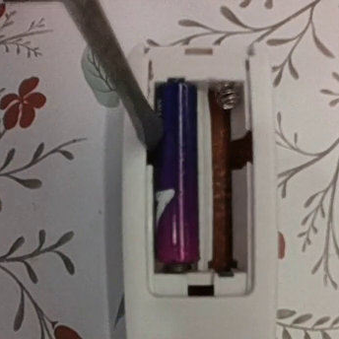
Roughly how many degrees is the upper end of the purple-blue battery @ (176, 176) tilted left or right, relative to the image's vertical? 1° right
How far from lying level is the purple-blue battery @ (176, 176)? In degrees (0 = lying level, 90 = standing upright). 4°
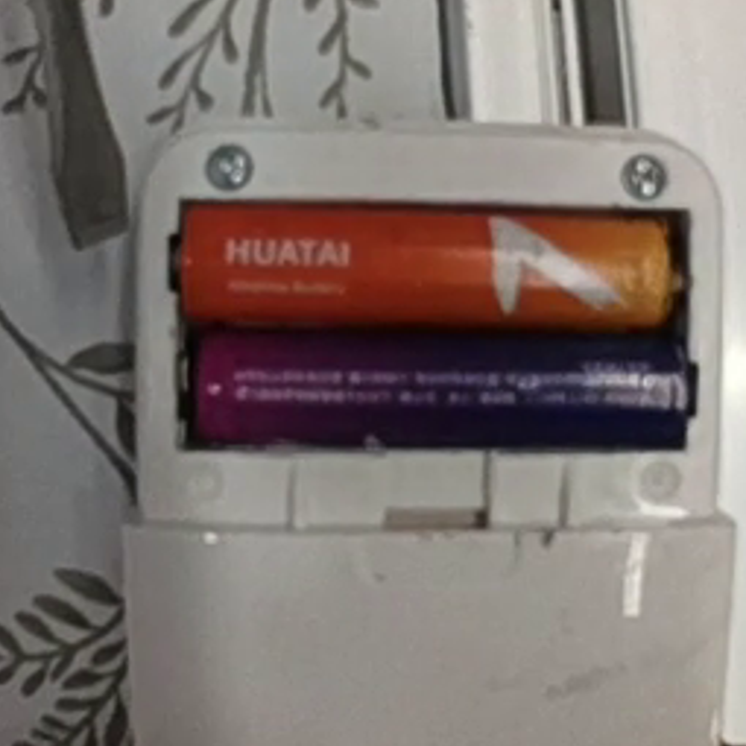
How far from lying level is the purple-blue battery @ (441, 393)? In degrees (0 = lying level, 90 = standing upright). 2°
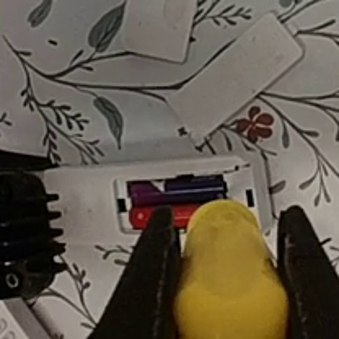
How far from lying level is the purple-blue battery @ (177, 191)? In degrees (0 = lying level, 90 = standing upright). 3°
